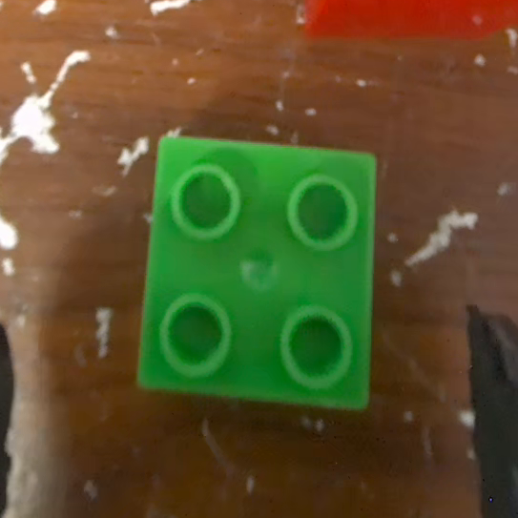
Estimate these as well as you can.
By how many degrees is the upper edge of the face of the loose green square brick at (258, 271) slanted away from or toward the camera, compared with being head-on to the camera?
10 degrees toward
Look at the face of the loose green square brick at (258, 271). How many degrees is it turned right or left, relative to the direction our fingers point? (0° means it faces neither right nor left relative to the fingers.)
4 degrees left
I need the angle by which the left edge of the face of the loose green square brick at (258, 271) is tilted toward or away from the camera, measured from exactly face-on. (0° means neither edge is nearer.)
0 degrees
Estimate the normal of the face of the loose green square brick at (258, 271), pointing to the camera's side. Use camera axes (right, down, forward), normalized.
x=0.00, y=0.15, z=-0.99
